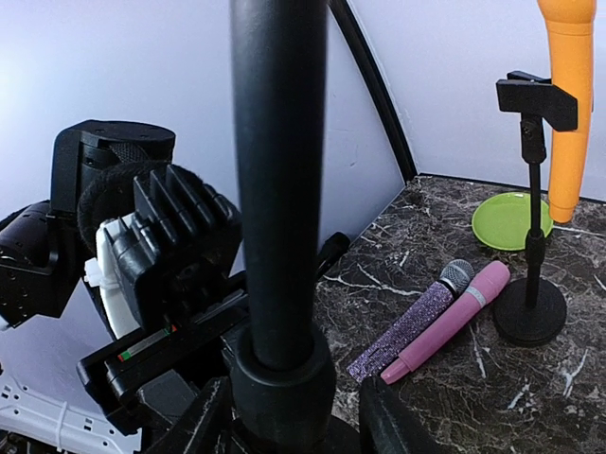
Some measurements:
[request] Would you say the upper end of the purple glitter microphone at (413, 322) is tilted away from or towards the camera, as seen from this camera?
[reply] Away
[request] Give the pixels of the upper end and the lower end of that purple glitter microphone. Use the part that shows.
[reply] (468, 262) and (354, 378)
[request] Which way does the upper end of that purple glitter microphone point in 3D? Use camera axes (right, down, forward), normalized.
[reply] [0.75, -0.63, 0.19]
